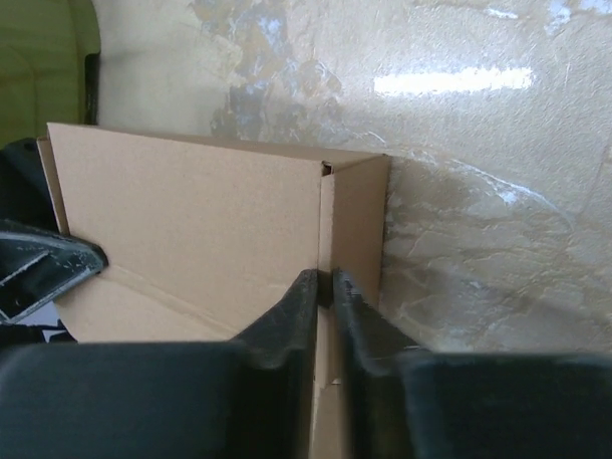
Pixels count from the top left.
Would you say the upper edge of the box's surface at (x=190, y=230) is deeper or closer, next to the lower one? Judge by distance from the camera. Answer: Closer
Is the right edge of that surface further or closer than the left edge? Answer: Closer
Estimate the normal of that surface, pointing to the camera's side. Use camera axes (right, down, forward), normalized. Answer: (-0.54, 0.28, -0.79)
